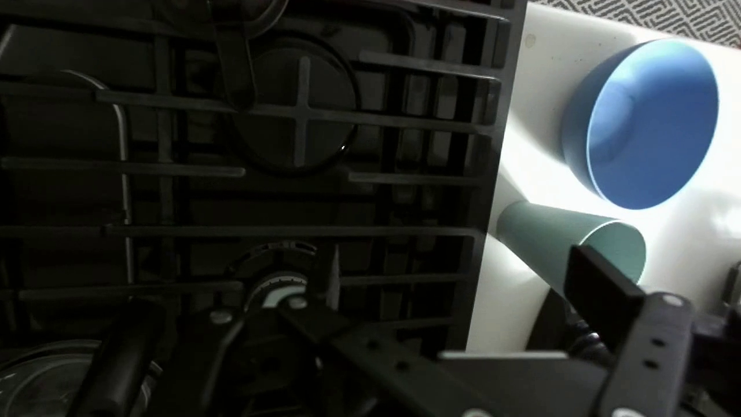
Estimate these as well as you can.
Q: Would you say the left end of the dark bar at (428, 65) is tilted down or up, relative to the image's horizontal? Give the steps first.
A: Ends: left (358, 55); right (499, 75)
Result: Up.
